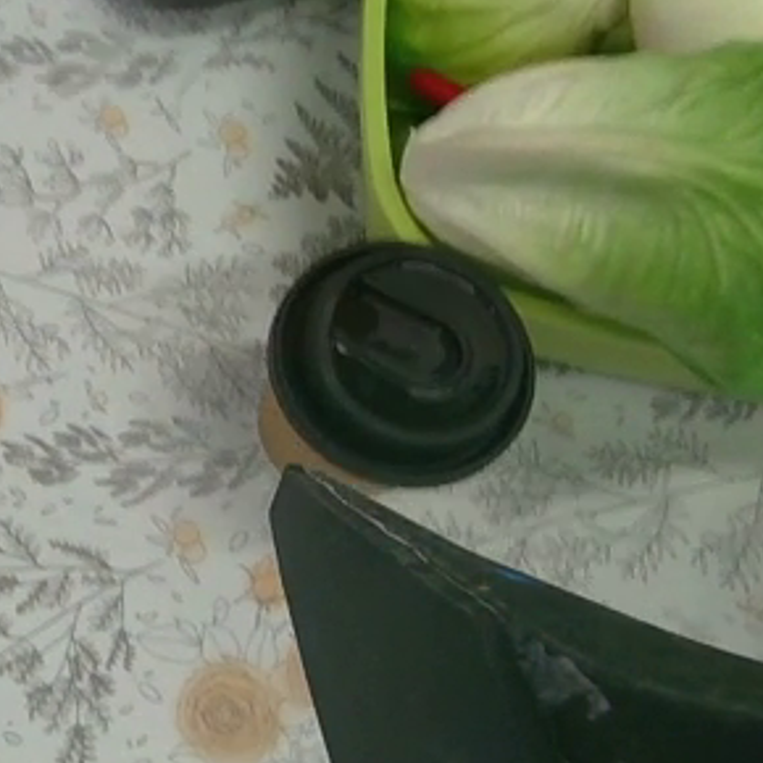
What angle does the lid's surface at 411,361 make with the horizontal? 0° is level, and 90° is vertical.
2°

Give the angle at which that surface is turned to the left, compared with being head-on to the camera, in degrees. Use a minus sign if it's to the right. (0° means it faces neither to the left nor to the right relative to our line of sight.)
-20

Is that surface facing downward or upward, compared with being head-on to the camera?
upward

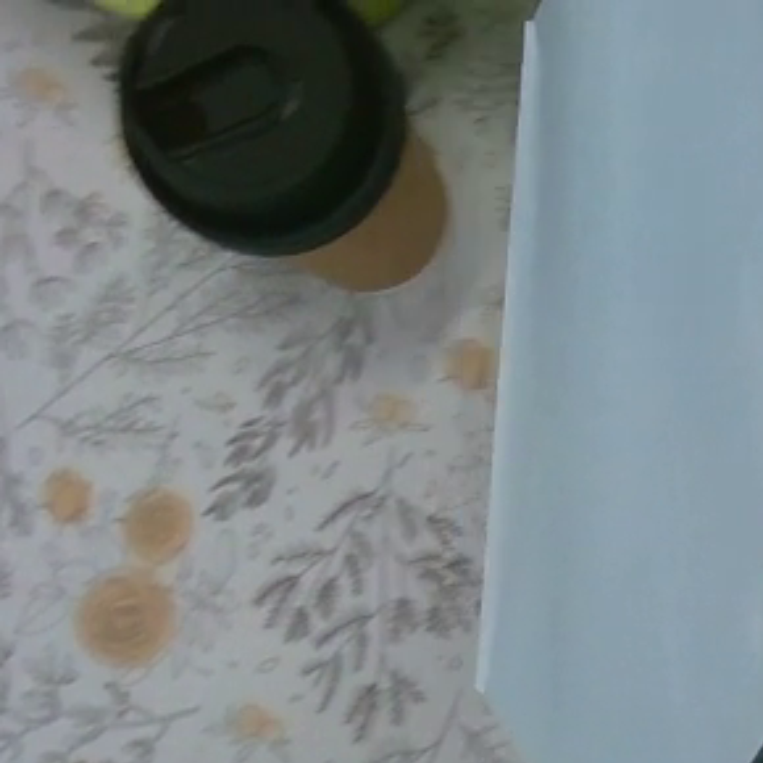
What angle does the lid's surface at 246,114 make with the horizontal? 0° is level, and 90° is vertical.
2°

